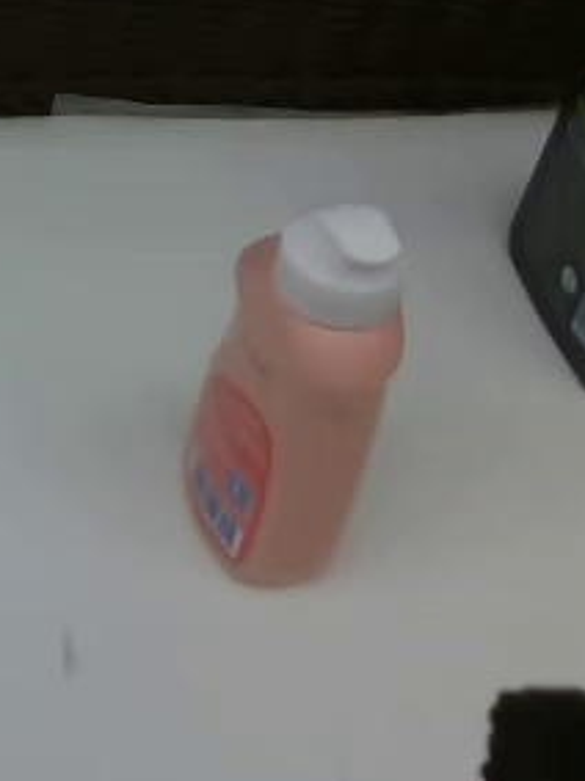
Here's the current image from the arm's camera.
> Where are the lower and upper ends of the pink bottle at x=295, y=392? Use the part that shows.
x=257, y=584 and x=335, y=201
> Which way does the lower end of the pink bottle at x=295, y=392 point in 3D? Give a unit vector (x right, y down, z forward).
[-0.15, 0.72, 0.67]
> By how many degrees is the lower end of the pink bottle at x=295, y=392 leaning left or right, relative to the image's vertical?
12 degrees left
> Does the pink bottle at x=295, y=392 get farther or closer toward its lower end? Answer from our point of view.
Farther
